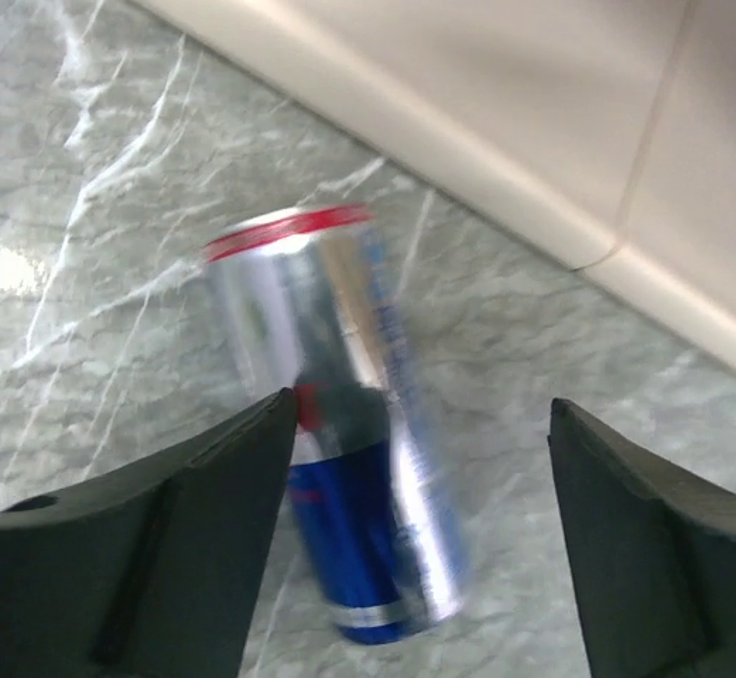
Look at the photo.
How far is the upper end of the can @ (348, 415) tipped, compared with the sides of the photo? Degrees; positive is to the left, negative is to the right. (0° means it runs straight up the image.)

17

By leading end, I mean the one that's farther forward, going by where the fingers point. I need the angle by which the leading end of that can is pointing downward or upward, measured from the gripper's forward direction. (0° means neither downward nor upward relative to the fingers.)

Upward by 46°.

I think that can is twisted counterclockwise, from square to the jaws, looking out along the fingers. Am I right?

Yes.

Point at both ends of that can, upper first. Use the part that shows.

(286, 209) and (414, 632)

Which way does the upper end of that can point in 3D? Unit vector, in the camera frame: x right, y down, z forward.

[-0.28, -0.96, -0.07]

